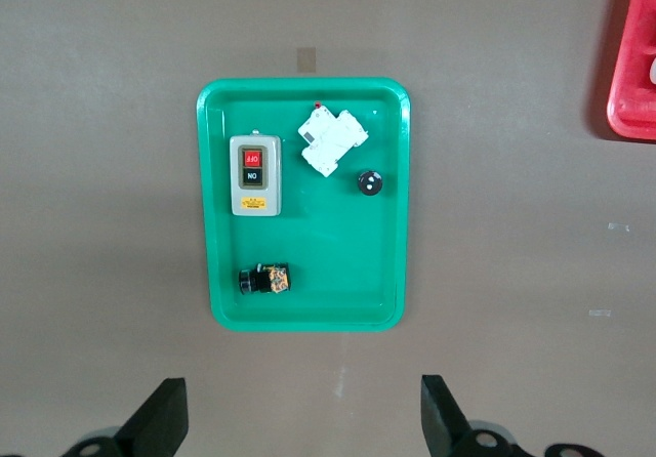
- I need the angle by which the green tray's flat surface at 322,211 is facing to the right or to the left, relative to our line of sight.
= 2° left
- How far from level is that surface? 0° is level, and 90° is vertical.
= 1°
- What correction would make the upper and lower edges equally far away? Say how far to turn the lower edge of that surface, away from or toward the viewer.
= turn it 10° toward the viewer
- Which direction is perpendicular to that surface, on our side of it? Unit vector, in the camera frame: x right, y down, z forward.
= x=-0.02, y=0.22, z=-0.98
